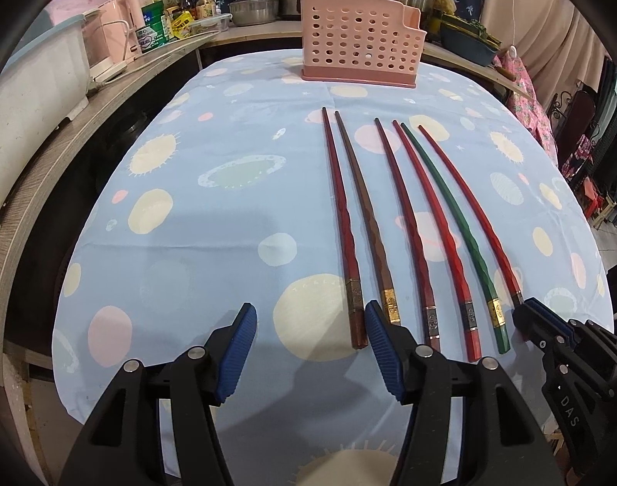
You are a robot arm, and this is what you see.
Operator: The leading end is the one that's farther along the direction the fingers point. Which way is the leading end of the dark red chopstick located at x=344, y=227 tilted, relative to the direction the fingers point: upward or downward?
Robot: up
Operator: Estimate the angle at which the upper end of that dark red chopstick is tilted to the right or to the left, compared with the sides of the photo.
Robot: 8 deg left
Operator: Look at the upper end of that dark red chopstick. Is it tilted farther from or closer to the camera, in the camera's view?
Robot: farther
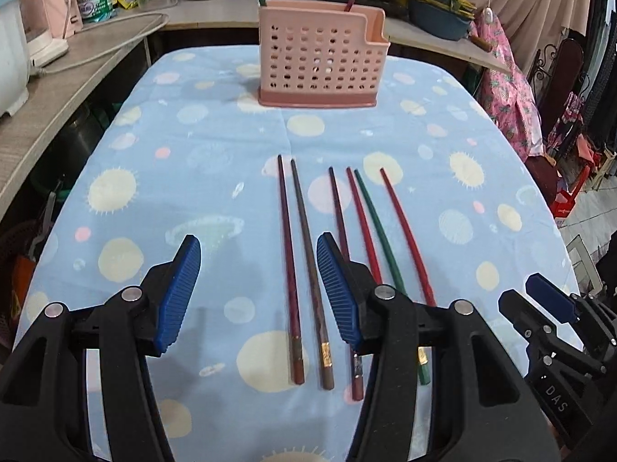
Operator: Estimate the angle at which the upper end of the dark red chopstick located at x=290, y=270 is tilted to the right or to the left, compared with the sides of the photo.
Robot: 5 deg left
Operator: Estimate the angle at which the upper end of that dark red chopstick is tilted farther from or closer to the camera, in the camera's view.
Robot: 26 deg farther
